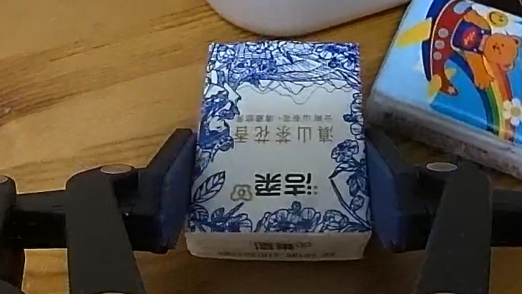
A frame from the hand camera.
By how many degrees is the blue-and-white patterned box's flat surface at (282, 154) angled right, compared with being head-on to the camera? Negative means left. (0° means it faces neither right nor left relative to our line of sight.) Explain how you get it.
Normal (right, down, forward): (-0.06, -0.43, -0.90)
Result: -2
